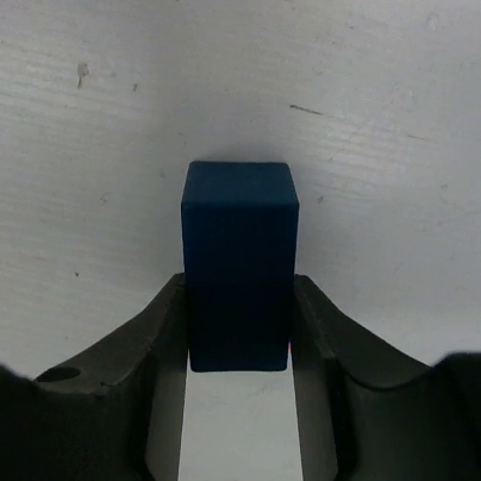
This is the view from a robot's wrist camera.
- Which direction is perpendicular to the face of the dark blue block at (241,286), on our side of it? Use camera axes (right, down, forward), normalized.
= (0.00, 0.51, -0.86)
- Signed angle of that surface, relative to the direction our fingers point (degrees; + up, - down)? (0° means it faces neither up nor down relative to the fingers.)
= 22
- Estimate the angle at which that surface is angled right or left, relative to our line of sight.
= 0 degrees
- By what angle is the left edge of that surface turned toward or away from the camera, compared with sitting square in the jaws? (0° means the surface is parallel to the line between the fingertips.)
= Toward by 1 degree
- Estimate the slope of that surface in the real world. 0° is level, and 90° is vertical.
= 1 degree
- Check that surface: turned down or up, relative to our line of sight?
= Down
